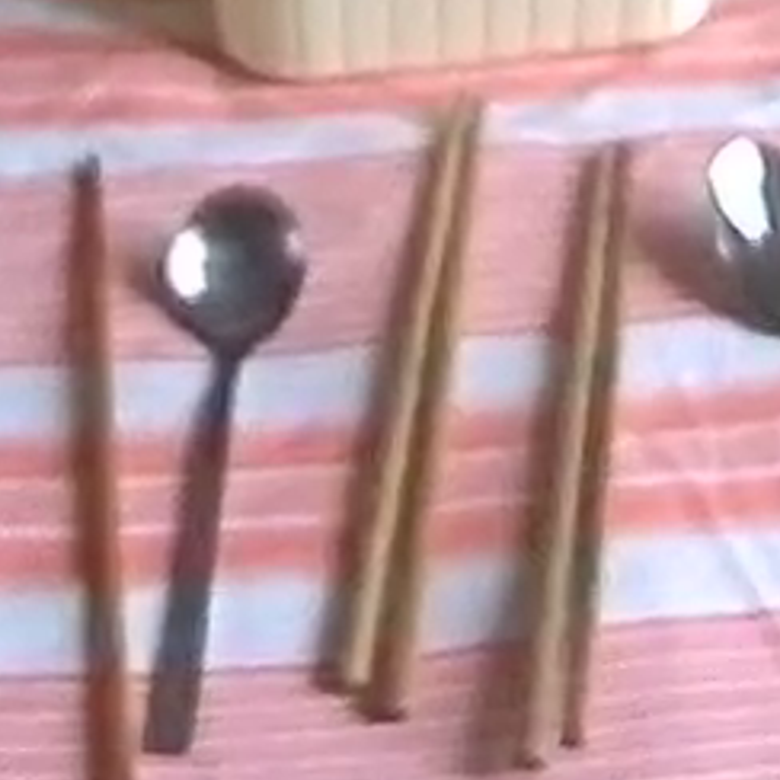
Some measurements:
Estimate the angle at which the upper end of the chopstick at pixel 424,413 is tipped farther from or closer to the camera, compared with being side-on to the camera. 49° farther
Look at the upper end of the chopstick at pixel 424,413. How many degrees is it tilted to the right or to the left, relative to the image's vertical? 7° right
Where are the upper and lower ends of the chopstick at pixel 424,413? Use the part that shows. 462,103 and 382,721
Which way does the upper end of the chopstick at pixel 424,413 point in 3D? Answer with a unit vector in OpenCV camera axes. x=0.10, y=-0.66, z=0.74
